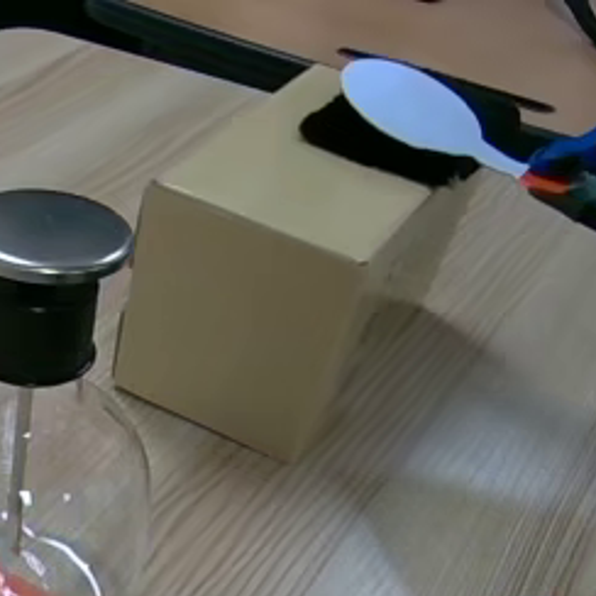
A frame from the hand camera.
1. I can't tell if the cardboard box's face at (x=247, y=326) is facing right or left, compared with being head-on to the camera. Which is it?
left
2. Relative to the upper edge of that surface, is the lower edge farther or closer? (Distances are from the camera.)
farther
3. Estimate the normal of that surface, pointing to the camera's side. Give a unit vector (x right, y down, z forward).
[-0.35, 0.40, -0.85]
